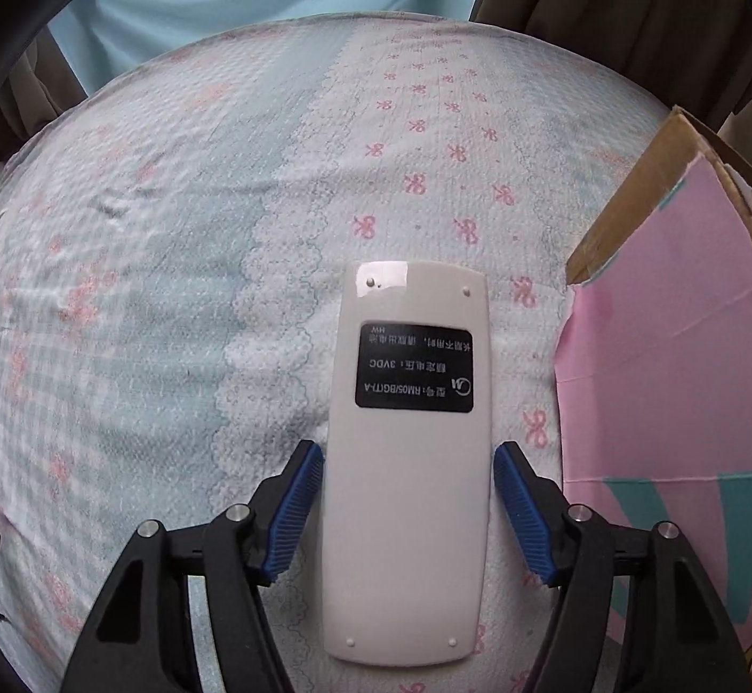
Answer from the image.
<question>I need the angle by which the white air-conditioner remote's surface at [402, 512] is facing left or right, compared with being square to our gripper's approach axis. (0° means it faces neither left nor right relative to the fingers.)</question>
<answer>5° right</answer>
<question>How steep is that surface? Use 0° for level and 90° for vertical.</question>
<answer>7°</answer>
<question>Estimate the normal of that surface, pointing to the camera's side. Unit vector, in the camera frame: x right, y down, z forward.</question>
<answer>[-0.02, -0.44, -0.90]</answer>
